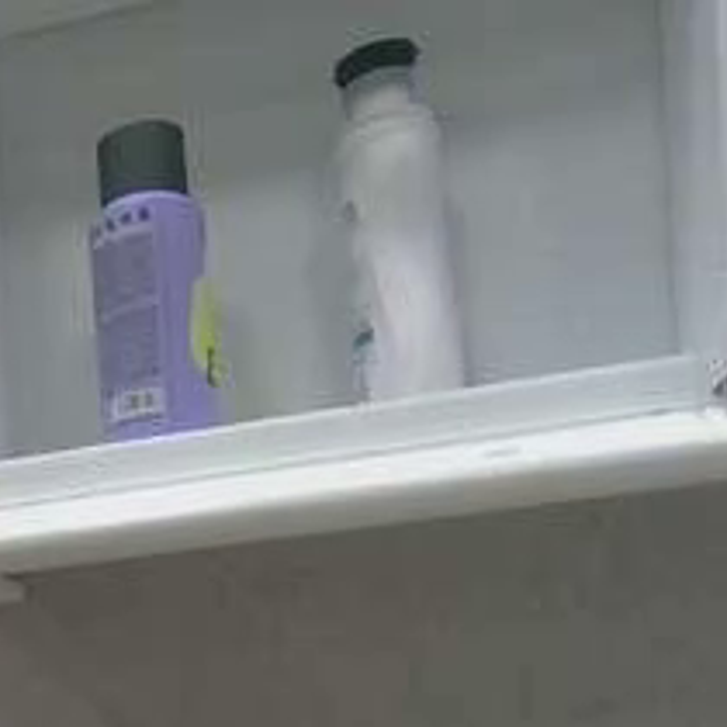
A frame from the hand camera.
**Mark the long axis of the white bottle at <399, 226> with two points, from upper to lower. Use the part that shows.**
<374, 42> and <421, 396>

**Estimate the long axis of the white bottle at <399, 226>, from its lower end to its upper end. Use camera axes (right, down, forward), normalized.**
x=-0.17, y=-0.95, z=0.28

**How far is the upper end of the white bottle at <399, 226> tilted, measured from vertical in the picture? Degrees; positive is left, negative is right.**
8

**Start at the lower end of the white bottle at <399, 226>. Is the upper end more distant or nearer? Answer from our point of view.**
More distant.

